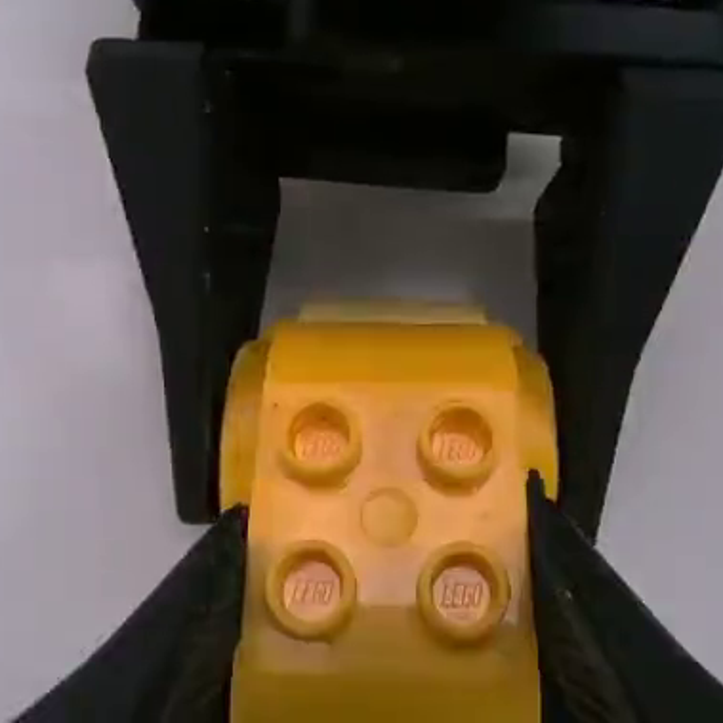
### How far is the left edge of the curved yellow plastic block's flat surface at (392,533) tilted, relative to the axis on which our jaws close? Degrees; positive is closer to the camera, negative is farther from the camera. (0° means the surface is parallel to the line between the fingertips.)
-1

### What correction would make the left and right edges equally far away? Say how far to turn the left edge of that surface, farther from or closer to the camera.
turn it 1° closer to the camera

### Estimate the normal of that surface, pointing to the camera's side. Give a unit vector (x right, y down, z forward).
[-0.05, -0.34, -0.94]

